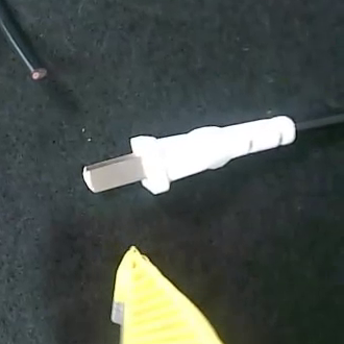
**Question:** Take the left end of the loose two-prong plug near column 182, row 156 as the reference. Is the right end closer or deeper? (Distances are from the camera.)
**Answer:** deeper

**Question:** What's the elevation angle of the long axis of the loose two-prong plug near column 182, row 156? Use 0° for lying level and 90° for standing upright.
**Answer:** 8°

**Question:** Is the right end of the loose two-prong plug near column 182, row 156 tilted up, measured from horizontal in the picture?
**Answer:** yes

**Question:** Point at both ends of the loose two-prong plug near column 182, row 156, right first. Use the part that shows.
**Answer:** column 297, row 125 and column 84, row 182

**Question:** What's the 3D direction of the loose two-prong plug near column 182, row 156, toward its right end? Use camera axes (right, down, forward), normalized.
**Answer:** (0.95, -0.26, 0.18)

